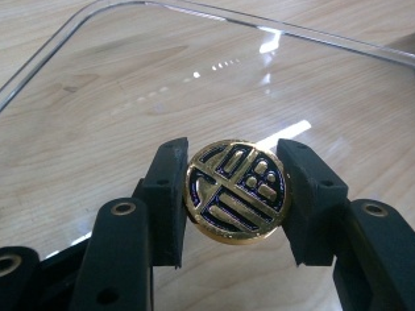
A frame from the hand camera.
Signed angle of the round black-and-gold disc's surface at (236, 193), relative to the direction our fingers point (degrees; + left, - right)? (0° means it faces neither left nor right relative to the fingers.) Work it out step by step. Normal (right, down, forward): [-0.11, -0.39, -0.92]
Fingers: [-0.01, -0.31, 0.95]
Result: 9
